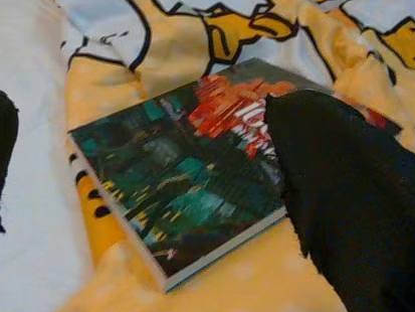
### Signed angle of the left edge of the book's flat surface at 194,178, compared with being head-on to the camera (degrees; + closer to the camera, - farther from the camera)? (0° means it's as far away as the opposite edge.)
-1

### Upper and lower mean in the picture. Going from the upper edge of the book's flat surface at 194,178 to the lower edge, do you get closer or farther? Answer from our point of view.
closer

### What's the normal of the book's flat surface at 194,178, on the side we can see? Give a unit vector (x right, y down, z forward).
[0.00, -0.73, -0.68]

